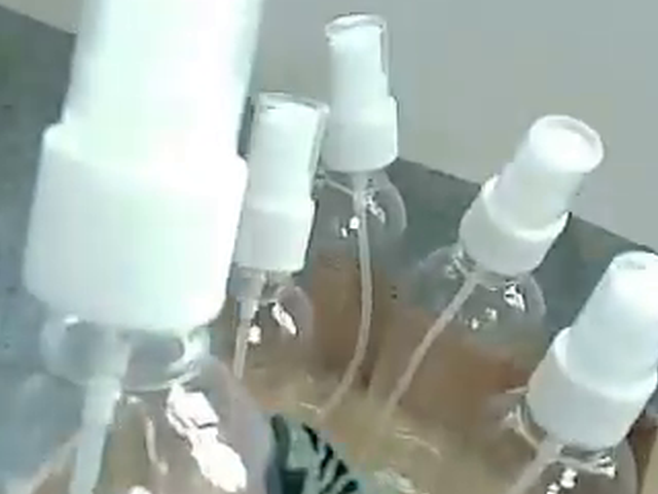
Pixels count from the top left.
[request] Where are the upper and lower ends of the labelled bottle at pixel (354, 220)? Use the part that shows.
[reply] (362, 15) and (347, 420)
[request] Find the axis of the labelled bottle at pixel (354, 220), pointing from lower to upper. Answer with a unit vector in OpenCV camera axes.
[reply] [0.01, -0.79, -0.61]
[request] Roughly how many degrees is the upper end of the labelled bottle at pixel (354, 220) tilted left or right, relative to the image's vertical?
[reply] 2 degrees right
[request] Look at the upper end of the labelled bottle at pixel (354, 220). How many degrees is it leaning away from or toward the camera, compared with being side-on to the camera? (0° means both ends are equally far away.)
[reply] 38 degrees toward
